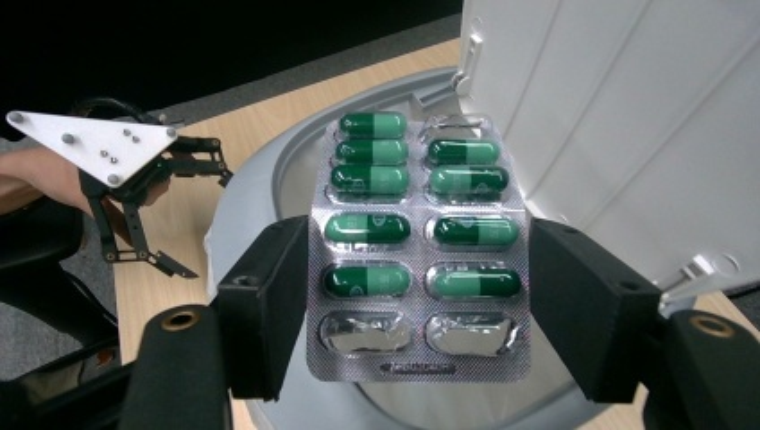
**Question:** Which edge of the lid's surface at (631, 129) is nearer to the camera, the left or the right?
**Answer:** Right.

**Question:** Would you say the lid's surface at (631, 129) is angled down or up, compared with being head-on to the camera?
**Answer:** Down.

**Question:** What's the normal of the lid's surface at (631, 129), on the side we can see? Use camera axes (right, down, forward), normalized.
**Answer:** x=-0.90, y=0.36, z=-0.25

